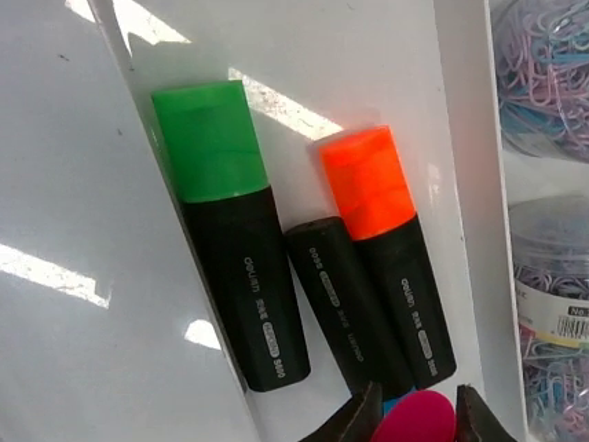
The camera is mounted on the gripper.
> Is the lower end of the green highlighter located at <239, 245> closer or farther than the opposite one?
farther
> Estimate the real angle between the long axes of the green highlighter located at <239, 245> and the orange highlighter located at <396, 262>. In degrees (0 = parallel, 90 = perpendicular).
13°
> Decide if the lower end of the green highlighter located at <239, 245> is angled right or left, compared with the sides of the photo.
right
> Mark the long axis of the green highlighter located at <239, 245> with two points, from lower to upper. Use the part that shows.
<277, 388> and <196, 85>
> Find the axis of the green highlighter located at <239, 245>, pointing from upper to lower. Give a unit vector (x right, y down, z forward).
x=0.18, y=0.95, z=0.25
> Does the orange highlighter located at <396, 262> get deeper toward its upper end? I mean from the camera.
no
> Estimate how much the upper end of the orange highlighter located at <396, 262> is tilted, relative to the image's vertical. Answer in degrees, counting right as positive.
-21
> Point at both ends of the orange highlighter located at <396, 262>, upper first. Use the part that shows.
<348, 135> and <441, 382>
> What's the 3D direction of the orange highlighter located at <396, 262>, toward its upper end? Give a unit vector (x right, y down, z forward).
x=-0.38, y=-0.91, z=-0.14
